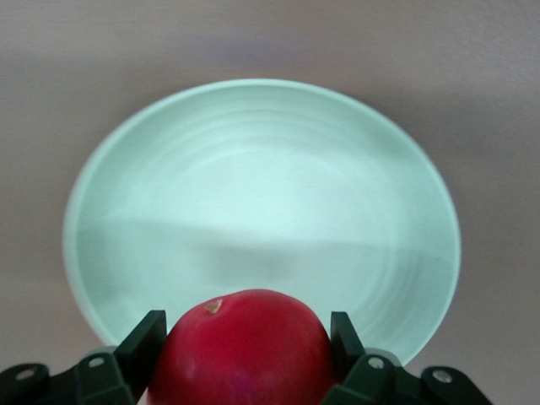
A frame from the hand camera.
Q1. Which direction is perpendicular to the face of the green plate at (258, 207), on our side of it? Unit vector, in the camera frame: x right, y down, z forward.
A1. [-0.04, 0.37, -0.93]

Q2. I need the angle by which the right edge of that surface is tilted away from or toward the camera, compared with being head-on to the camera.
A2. 5 degrees toward

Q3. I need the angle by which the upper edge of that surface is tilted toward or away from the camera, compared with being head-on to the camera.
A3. 23 degrees toward

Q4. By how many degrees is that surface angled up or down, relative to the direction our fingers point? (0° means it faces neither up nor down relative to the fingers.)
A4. 16 degrees down

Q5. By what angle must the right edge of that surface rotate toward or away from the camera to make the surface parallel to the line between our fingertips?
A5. Turn it 3 degrees away from the camera

